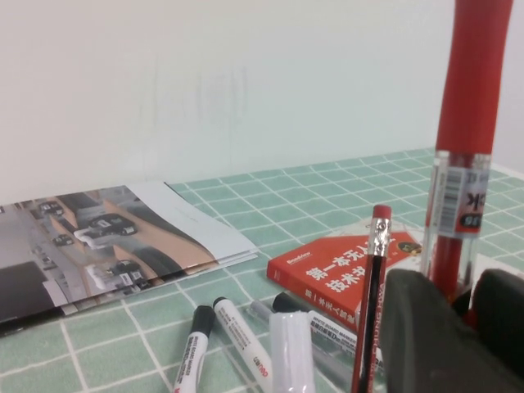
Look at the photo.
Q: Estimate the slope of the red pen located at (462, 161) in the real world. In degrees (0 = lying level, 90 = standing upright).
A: 77°
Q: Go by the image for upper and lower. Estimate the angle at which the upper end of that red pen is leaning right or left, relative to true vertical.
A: left by 6°
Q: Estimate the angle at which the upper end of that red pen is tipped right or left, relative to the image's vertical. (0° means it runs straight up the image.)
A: right by 8°
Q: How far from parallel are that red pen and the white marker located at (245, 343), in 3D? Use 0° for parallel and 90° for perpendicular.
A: 79°
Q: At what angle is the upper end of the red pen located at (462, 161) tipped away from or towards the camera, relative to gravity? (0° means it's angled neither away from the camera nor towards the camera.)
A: away by 12°
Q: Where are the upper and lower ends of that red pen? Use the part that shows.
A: (485, 0) and (442, 310)
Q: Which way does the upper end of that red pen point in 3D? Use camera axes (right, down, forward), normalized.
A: [0.06, -0.98, -0.17]
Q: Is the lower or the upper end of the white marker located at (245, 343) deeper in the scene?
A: upper
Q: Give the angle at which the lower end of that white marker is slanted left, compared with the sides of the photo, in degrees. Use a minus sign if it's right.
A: -32
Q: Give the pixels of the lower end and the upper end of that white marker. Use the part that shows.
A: (275, 390) and (217, 298)
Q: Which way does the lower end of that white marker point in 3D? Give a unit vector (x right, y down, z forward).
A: [0.42, 0.37, -0.83]
